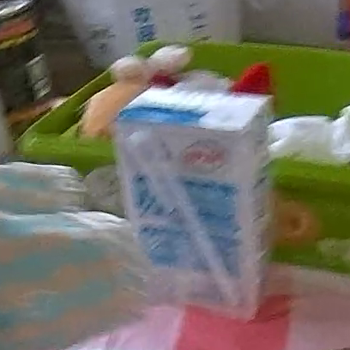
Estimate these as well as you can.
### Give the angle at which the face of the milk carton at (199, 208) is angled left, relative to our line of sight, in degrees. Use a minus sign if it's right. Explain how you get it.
Normal (right, down, forward): x=-0.33, y=0.44, z=-0.83
Result: 20

